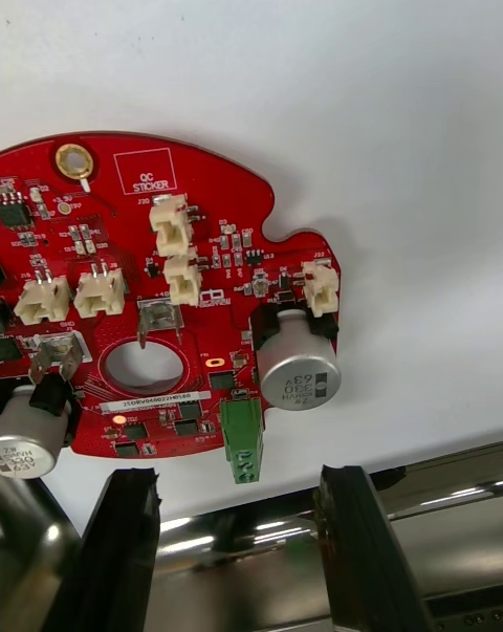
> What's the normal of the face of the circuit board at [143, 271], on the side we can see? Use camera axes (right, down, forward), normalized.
[0.09, 0.63, -0.77]
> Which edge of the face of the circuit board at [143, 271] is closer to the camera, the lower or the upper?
Upper.
